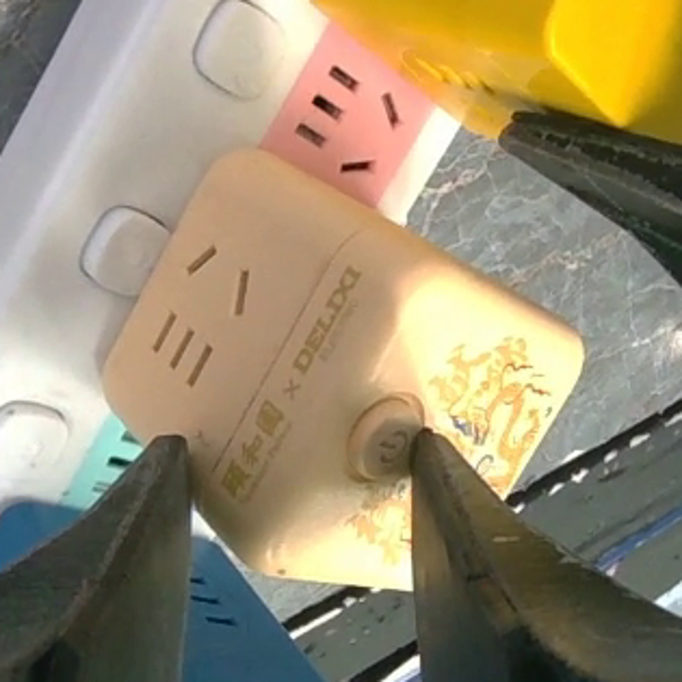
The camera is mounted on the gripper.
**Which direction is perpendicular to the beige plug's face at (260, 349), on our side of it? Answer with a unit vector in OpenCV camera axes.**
[-0.65, -0.25, -0.72]

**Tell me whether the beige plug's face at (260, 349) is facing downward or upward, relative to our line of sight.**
Up.

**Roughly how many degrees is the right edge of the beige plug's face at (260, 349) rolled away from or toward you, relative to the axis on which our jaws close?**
Toward by 42°.

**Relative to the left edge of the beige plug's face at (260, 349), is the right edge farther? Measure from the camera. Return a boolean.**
False

